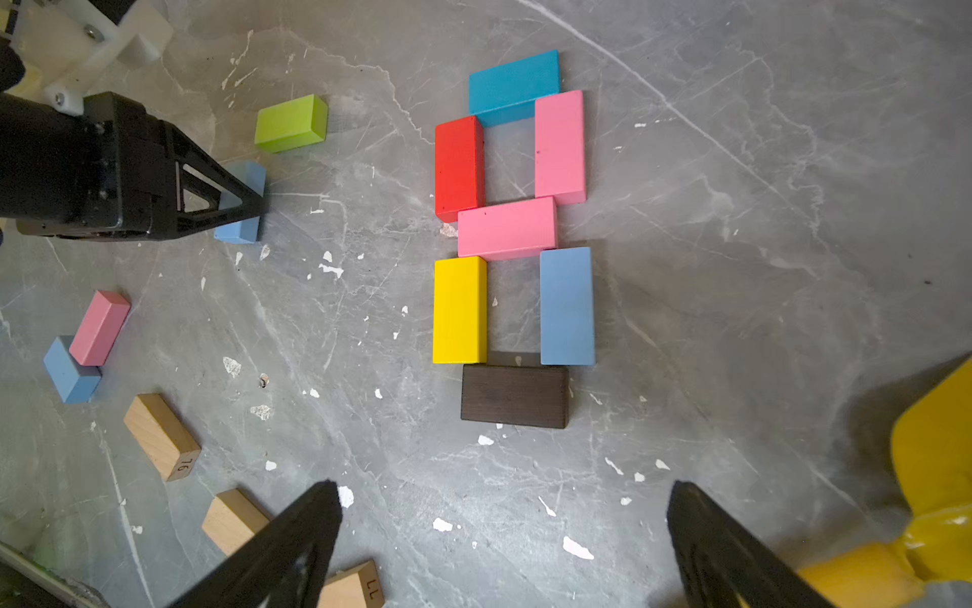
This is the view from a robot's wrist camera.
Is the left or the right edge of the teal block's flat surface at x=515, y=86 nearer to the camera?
Right.

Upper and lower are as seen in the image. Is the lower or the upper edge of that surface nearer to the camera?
Lower.

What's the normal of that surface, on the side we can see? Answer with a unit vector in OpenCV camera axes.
(-0.32, -0.16, -0.93)

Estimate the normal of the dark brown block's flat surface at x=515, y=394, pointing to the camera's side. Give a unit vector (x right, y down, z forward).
(-0.32, -0.16, -0.93)

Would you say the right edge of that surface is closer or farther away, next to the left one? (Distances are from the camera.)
Closer.

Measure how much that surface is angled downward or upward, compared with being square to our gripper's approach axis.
36 degrees up.

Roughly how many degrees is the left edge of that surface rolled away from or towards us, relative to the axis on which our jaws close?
17 degrees away.

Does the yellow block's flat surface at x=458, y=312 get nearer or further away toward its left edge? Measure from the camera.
Further away.

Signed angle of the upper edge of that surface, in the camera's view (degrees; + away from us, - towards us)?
8

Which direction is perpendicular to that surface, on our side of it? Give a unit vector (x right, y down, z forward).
(-0.31, -0.16, -0.94)

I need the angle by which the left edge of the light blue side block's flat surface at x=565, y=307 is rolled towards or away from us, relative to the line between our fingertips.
17 degrees away.

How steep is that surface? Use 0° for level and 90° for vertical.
0 degrees.

